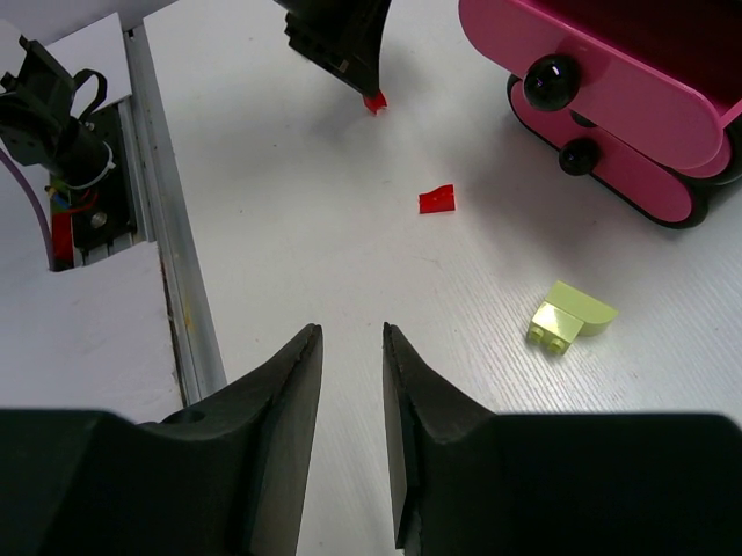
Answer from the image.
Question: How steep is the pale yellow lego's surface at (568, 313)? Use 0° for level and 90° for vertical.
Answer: 1°

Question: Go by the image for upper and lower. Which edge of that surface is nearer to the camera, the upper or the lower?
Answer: lower

